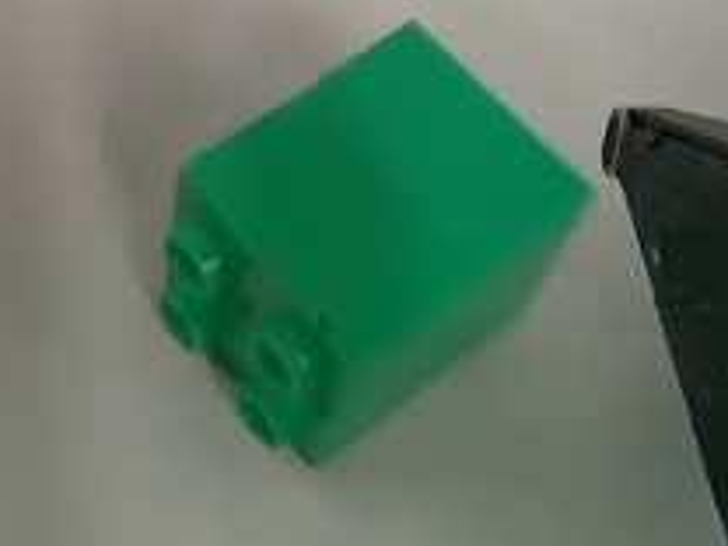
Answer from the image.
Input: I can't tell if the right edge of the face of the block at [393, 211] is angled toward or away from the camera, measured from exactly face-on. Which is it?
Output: away
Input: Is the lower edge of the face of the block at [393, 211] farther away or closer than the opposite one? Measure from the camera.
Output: closer
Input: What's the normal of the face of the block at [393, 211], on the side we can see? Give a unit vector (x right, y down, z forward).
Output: (0.13, -0.45, -0.88)
